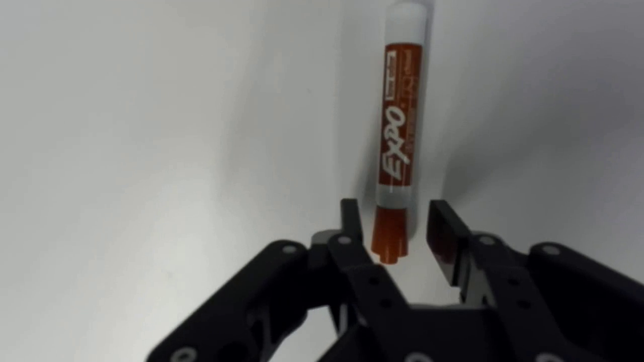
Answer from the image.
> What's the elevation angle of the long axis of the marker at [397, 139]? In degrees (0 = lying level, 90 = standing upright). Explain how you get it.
Ends: lower [389, 263]; upper [406, 2]
Axis, upper to lower (right, down, forward): [-0.04, 0.99, 0.12]
Up: [-0.04, 0.14, -0.99]
Result: 1°
